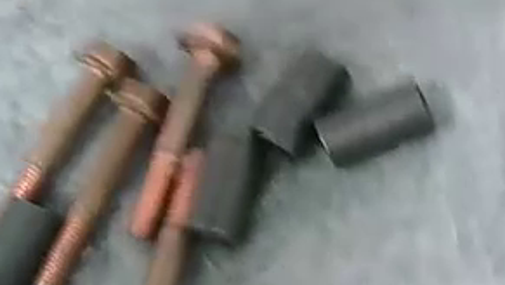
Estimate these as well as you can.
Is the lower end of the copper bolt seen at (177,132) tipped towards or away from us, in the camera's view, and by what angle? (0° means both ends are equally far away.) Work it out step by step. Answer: Ends: lower (138,238); upper (216,26)
Axis, upper to lower (right, down, forward): x=-0.34, y=0.92, z=-0.21
Result: towards by 11 degrees
